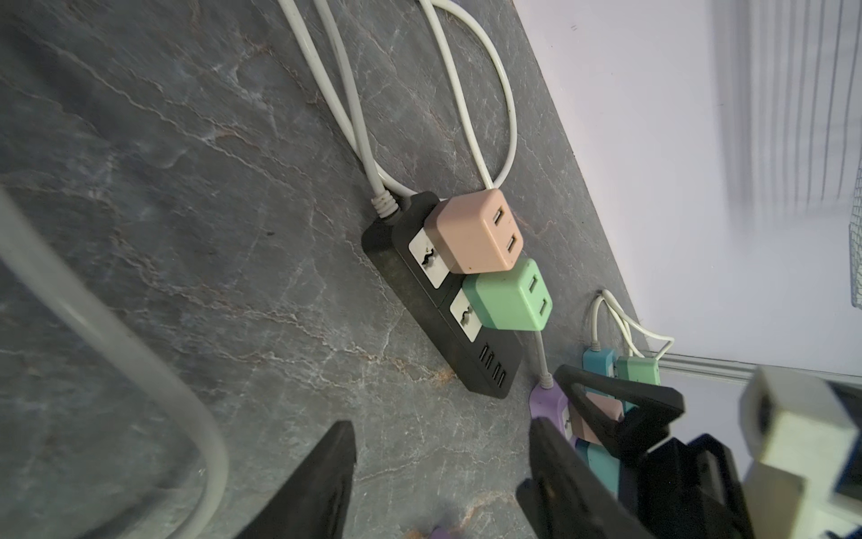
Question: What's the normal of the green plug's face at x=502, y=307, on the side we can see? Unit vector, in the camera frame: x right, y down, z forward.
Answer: x=-0.53, y=0.65, z=-0.54

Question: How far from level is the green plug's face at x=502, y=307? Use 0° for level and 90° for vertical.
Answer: 90 degrees

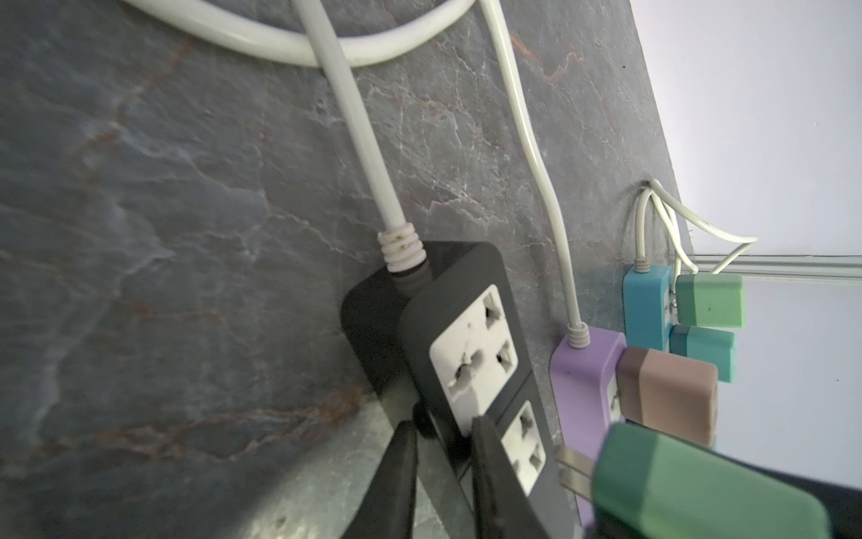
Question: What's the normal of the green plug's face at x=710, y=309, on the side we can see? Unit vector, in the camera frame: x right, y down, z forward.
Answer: x=-0.67, y=0.34, z=-0.66

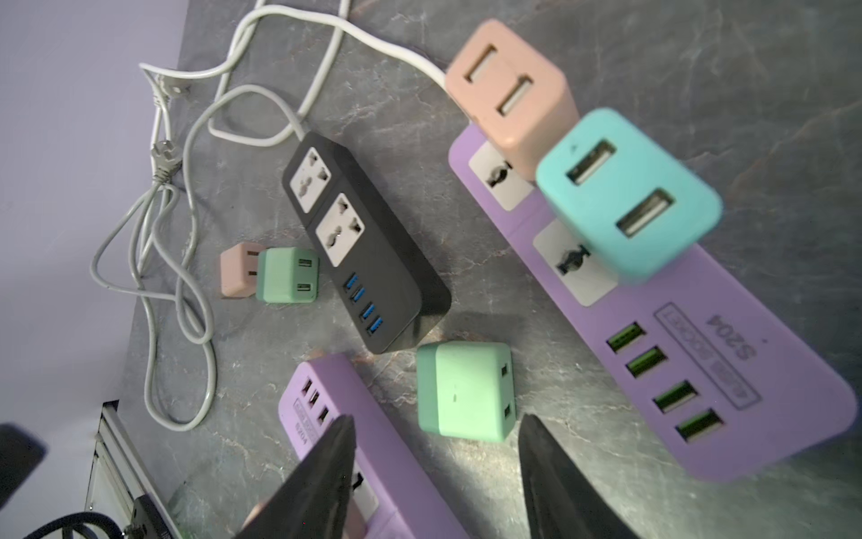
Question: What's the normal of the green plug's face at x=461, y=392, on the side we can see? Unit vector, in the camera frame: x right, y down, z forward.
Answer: x=-0.49, y=-0.08, z=-0.87

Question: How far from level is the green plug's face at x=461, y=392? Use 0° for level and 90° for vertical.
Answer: 3 degrees

